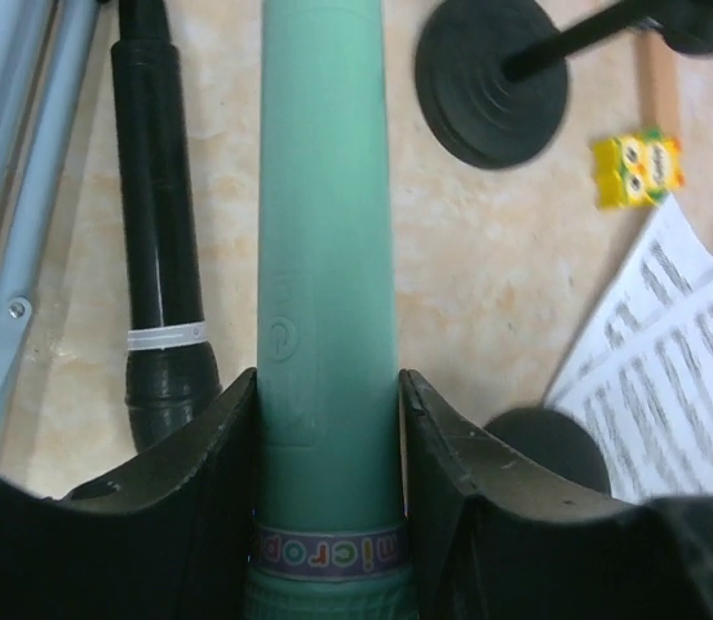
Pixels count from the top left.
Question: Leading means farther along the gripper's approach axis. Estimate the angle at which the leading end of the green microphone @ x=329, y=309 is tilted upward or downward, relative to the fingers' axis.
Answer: Upward by 33°

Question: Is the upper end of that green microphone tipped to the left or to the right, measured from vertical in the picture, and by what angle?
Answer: To the left by 1°

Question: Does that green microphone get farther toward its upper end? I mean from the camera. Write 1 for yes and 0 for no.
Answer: 1

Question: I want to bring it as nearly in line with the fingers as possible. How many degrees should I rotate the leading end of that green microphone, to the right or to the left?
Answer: Turn it to the right by 1°

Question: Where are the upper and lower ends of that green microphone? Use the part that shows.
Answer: x=325, y=0 and x=334, y=619

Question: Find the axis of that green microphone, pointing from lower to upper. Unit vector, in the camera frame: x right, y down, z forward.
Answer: x=-0.02, y=-0.99, z=0.12

